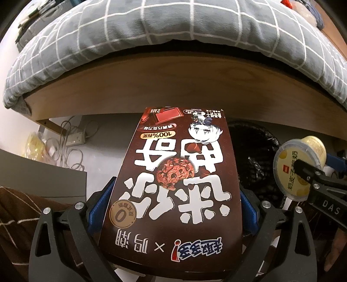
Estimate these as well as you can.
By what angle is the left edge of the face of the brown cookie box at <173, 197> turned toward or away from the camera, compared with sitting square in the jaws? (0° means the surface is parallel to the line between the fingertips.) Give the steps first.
Normal (right, down, forward): (-0.06, -0.68, -0.73)
Line between the fingertips: (1.00, 0.01, 0.02)
Result: Away by 5 degrees
